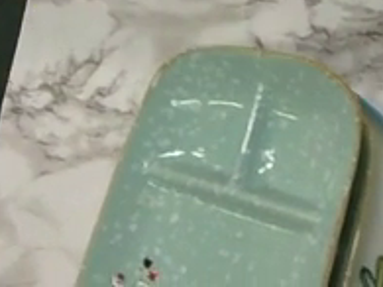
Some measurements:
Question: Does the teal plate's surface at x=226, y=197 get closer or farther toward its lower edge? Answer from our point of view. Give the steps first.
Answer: Normal (right, down, forward): (-0.56, -0.22, -0.80)
Result: closer

